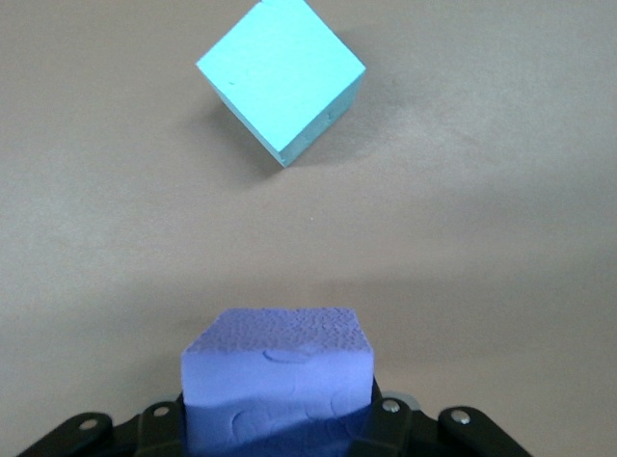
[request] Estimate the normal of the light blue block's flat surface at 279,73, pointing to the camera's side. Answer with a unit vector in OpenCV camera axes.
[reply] x=-0.02, y=0.04, z=-1.00
